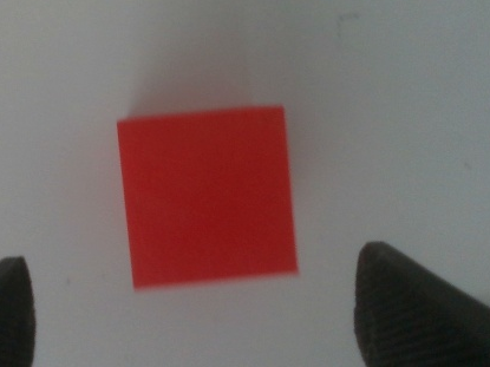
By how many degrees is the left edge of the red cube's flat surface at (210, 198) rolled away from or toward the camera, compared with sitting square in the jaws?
2° toward
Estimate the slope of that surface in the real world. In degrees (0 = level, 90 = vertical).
1°
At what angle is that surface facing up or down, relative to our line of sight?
8° down
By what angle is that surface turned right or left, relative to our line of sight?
5° right
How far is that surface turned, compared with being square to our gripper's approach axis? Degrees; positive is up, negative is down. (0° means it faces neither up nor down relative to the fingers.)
18
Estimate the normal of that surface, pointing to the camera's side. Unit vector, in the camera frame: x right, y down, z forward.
[0.15, 0.11, -0.98]
